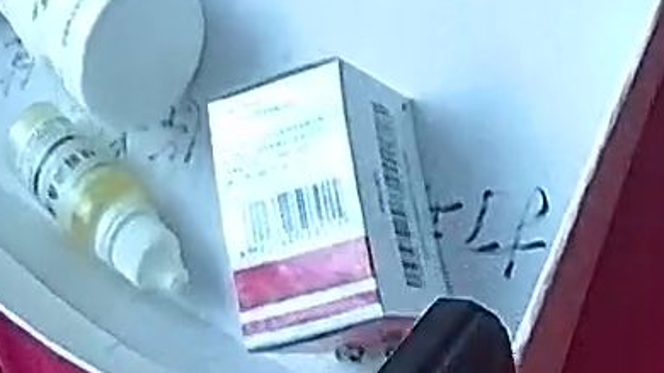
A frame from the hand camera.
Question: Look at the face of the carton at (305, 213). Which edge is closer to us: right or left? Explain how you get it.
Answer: Normal (right, down, forward): (-0.48, -0.14, -0.87)
Result: right

